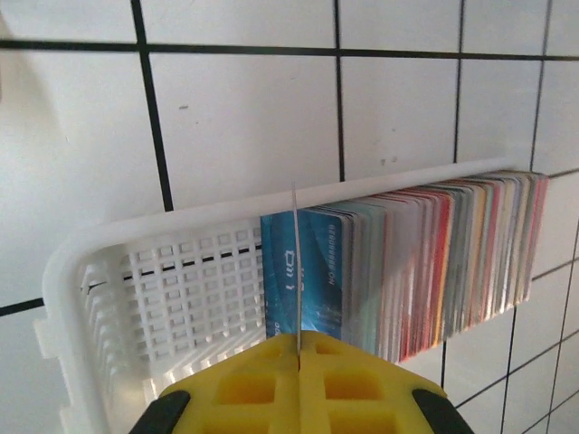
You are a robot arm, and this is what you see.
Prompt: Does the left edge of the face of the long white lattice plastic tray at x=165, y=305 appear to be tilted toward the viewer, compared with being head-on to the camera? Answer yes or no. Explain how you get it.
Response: Normal (right, down, forward): (0.46, 0.19, -0.86)
Result: yes

